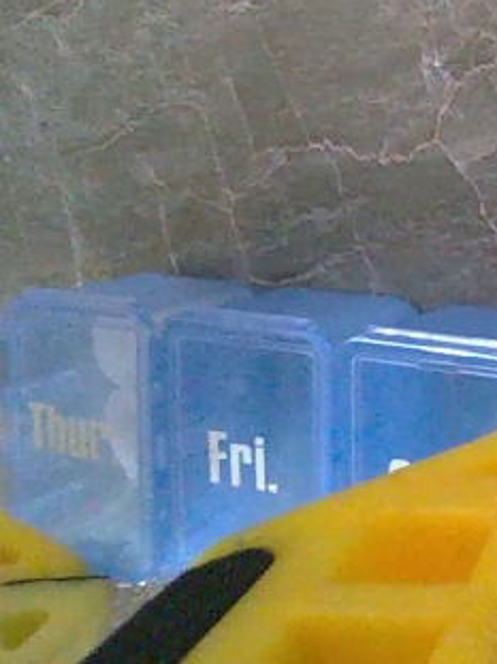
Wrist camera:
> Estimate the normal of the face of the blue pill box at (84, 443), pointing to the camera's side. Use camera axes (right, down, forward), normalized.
[-0.66, 0.20, -0.73]
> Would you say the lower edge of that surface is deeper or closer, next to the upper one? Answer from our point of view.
deeper
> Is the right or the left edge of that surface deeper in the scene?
the left edge
